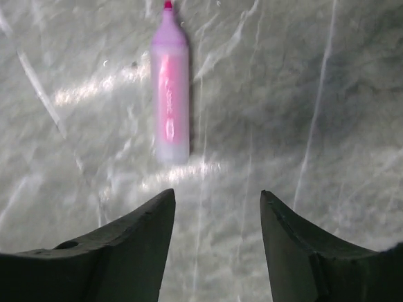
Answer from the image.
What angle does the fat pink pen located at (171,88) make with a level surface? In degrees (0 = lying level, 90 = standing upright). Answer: 2 degrees
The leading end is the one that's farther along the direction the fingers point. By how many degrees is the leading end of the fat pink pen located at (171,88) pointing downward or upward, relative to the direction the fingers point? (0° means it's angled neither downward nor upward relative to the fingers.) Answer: 59 degrees upward
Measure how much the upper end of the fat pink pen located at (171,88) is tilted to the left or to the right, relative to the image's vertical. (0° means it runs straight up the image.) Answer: 2 degrees to the left
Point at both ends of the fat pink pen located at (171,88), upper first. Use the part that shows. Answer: (168,0) and (174,164)
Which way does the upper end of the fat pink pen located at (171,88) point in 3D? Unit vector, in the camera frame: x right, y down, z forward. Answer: x=0.00, y=-0.96, z=-0.28
